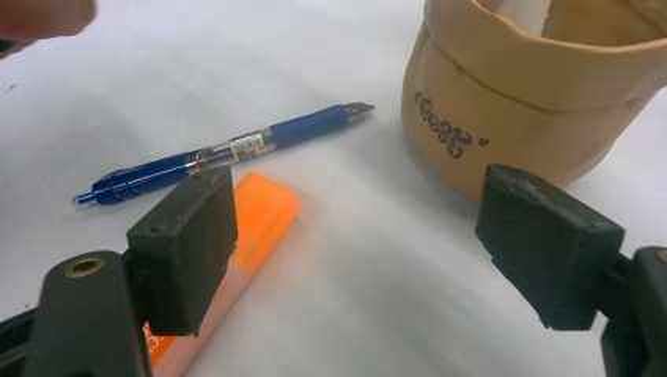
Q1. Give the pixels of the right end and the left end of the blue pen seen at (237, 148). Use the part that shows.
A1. (373, 105) and (75, 200)

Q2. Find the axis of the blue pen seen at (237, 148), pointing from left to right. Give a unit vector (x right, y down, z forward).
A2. (0.94, -0.32, 0.11)

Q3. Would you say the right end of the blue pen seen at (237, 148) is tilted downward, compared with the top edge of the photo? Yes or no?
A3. no

